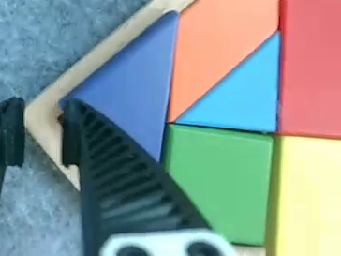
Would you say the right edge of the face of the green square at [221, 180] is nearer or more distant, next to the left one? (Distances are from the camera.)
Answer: More distant
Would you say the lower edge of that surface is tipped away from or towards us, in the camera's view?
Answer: Away
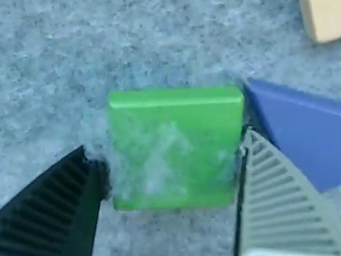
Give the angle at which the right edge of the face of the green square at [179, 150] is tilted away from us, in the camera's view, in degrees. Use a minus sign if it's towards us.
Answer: 7
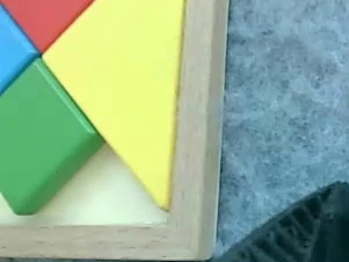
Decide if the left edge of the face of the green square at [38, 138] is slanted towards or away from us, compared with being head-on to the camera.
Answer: Away
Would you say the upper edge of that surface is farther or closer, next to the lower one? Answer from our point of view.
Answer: Farther
